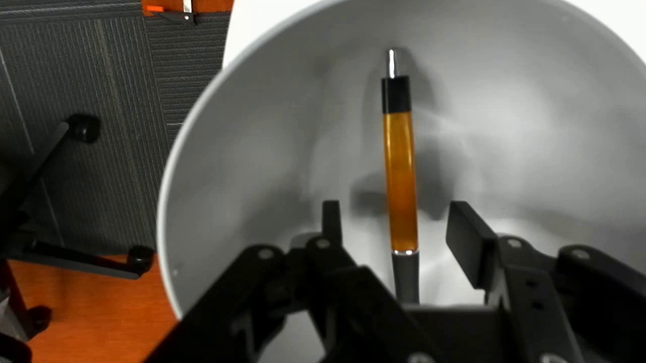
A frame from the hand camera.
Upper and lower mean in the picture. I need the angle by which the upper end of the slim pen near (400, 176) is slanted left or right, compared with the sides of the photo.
3 degrees left
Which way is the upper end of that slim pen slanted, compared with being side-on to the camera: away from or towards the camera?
towards
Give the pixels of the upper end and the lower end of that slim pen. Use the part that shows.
(394, 49) and (407, 303)
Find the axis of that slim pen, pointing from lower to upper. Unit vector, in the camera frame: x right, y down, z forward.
(-0.11, -0.95, -0.28)
